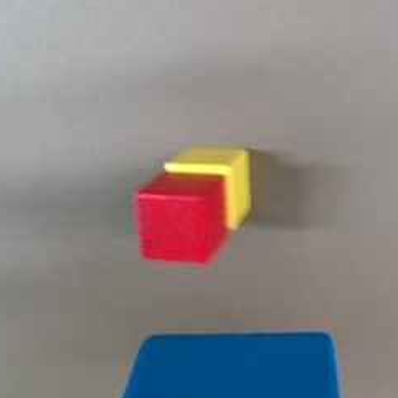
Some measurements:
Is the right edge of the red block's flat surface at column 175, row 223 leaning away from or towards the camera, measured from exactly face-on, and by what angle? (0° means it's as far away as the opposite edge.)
22° towards
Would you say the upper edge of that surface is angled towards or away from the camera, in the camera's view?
Towards
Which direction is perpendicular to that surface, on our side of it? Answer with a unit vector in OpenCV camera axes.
x=-0.31, y=0.32, z=-0.89
